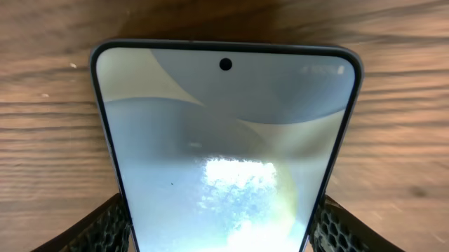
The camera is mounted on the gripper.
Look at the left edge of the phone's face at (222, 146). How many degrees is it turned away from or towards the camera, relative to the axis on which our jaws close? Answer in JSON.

{"direction": "away", "degrees": 1}

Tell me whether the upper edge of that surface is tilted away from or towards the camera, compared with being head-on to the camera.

Towards.

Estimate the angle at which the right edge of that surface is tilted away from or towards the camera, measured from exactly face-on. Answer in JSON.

{"direction": "towards", "degrees": 3}

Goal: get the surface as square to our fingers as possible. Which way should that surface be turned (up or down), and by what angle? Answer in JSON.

{"turn": "up", "degrees": 2}

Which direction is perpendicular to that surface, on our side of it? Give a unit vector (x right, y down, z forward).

x=-0.03, y=0.46, z=-0.89

